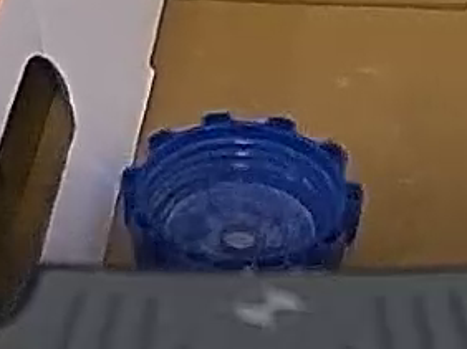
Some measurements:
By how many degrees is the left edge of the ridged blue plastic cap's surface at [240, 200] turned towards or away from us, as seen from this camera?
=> Away from us by 4 degrees.
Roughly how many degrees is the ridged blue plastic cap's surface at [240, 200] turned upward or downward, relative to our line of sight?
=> Upward by 35 degrees.
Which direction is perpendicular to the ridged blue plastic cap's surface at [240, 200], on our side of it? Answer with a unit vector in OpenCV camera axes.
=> x=-0.06, y=-0.59, z=-0.80
